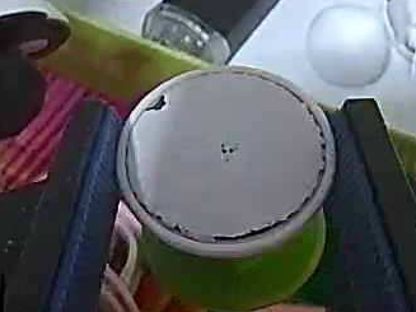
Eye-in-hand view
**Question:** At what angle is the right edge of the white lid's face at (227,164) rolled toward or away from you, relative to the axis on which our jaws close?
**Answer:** toward by 6°

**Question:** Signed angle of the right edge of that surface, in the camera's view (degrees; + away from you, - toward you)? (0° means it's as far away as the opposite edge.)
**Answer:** -6

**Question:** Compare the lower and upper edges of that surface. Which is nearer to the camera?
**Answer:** lower

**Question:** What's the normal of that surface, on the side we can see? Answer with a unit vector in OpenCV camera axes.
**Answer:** x=-0.11, y=-0.46, z=-0.88

